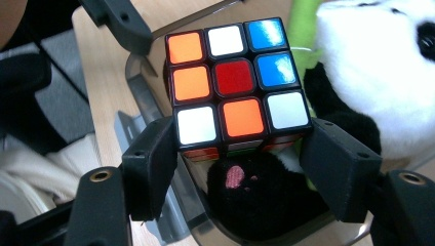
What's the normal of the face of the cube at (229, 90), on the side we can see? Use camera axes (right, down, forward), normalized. [0.00, -0.16, -0.99]
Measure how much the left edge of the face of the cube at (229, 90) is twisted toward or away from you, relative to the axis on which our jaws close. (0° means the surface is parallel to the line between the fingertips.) 1 deg away from me.
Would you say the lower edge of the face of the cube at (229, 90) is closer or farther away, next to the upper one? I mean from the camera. Closer.
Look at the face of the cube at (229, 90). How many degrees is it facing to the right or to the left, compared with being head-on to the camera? 3 deg to the right.
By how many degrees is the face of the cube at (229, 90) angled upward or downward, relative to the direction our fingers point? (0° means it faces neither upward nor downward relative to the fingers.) 27 deg upward.
